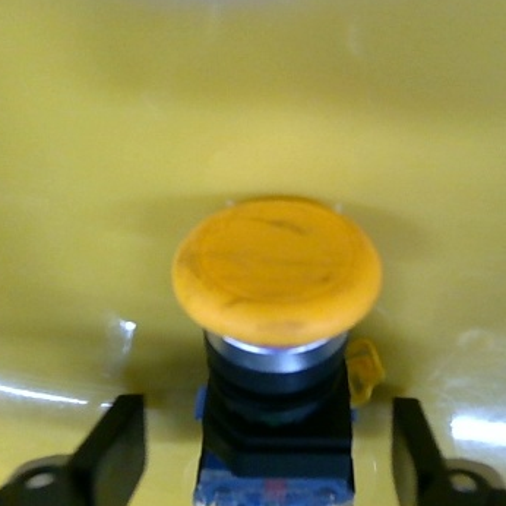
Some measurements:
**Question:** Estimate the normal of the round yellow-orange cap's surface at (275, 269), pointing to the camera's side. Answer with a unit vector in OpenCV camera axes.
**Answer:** [0.01, -0.70, -0.72]

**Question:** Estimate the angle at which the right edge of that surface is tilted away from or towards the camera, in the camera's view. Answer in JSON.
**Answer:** {"direction": "away", "degrees": 3}

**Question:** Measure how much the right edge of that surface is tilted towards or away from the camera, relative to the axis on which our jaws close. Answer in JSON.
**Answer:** {"direction": "away", "degrees": 5}

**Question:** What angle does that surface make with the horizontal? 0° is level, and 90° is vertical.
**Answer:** 79 degrees

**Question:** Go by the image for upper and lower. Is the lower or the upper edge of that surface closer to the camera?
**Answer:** lower

